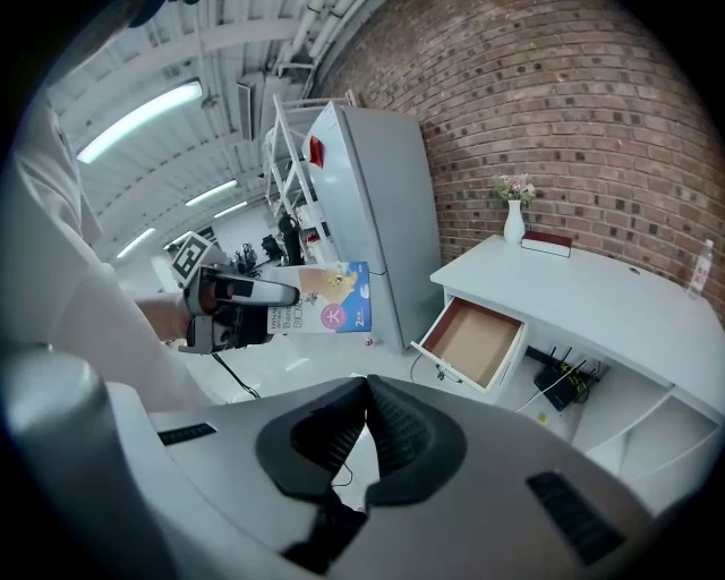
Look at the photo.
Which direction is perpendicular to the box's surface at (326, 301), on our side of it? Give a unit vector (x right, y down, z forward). [0.01, -0.19, -0.98]
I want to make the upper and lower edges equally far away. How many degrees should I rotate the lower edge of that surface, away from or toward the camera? Turn it away from the camera by 7 degrees
